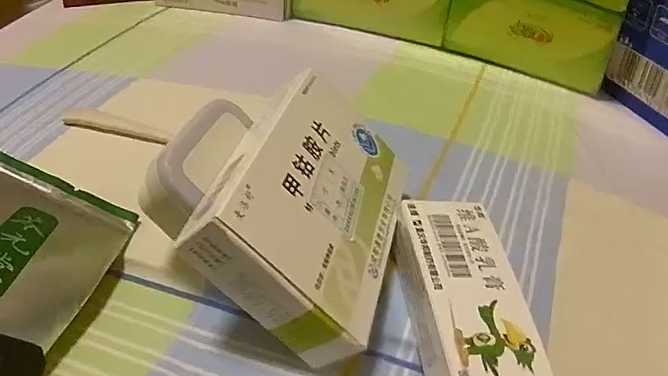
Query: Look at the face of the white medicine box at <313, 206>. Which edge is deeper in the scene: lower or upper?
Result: the upper edge
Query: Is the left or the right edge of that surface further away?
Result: the right edge
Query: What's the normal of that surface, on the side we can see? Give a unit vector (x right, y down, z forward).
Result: (0.70, -0.47, -0.53)
